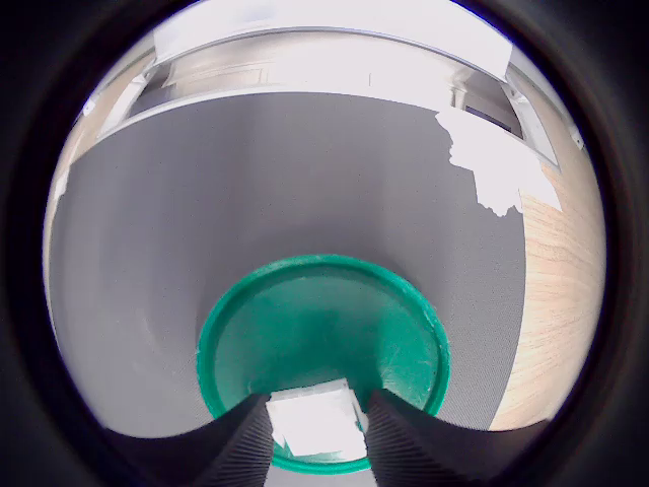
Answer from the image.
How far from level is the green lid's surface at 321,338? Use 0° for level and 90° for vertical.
2°.
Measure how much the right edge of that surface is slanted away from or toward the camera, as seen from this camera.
0°.
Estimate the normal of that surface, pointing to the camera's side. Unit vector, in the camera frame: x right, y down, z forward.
x=0.00, y=-0.15, z=-0.99
